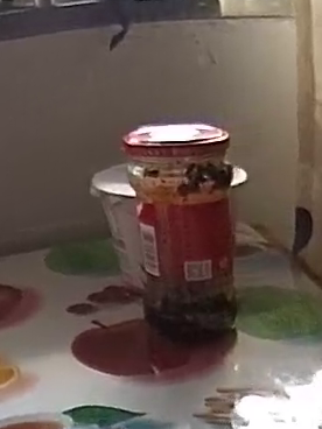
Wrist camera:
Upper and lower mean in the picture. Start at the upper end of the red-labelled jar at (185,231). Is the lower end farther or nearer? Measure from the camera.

farther

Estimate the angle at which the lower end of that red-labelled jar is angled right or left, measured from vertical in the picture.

6° right

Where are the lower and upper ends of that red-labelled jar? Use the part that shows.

(195,341) and (172,122)

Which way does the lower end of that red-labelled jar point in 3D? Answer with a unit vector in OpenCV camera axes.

(0.09, 0.95, 0.29)

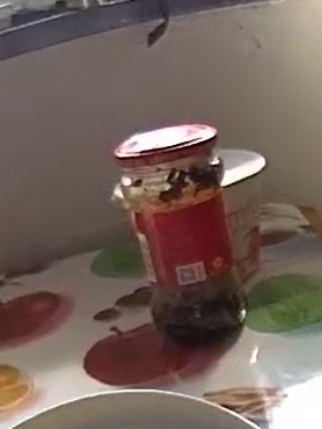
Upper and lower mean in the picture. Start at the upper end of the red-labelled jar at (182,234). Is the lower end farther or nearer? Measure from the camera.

farther

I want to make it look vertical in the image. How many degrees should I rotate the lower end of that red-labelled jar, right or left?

turn it 12° left

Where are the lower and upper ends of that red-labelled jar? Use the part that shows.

(206,342) and (159,127)

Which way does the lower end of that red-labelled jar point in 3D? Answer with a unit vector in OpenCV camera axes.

(0.22, 0.93, 0.29)

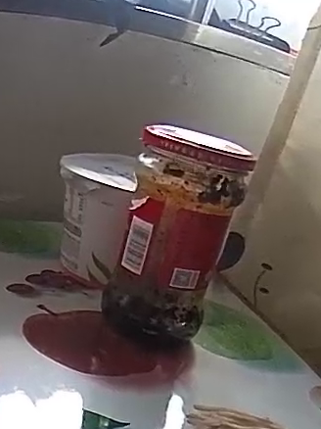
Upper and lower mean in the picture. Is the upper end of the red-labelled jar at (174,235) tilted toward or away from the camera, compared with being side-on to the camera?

toward the camera

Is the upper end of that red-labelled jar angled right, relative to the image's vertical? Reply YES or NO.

YES

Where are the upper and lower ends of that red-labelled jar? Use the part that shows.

(202,132) and (146,339)

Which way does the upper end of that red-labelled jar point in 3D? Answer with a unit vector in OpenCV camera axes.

(0.24, -0.94, -0.24)

